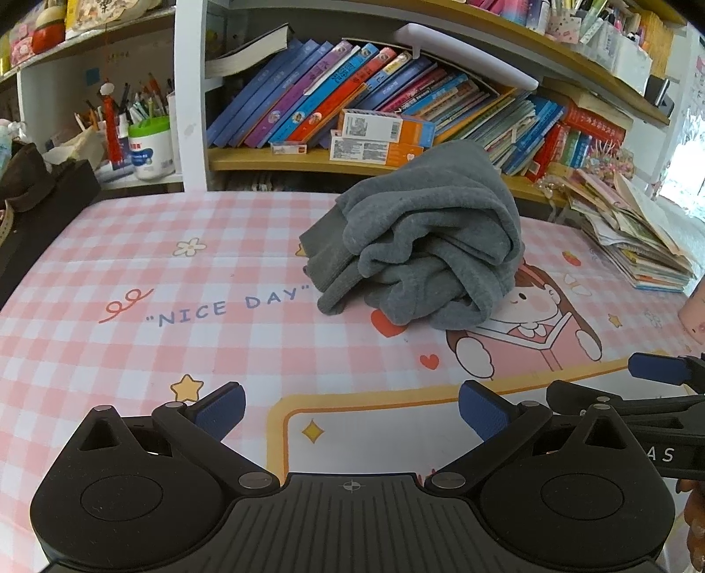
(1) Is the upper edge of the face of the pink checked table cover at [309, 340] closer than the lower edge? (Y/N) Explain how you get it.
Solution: Normal (right, down, forward): (0.12, -0.76, -0.64)
Result: N
